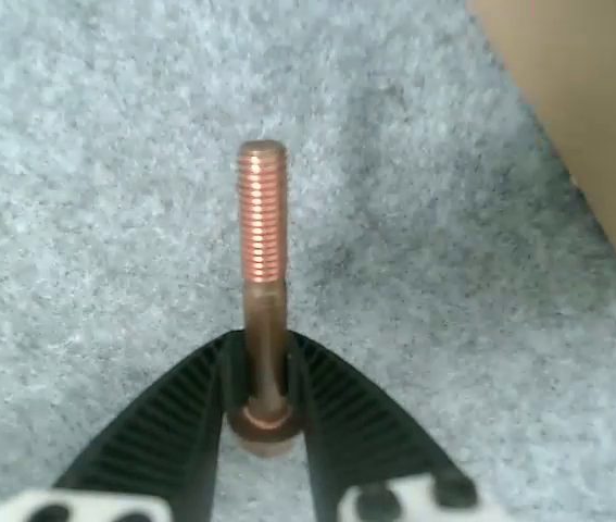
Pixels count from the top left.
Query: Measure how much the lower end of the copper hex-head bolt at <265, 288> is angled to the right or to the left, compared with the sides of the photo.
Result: 1 degree to the right
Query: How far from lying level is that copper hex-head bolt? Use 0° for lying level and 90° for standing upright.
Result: 3 degrees
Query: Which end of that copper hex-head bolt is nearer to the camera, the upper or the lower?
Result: the upper end
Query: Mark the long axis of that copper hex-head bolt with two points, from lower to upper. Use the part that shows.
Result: <268, 441> and <262, 140>
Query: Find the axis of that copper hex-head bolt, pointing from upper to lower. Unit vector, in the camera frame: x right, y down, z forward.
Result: (-0.01, 0.93, 0.37)
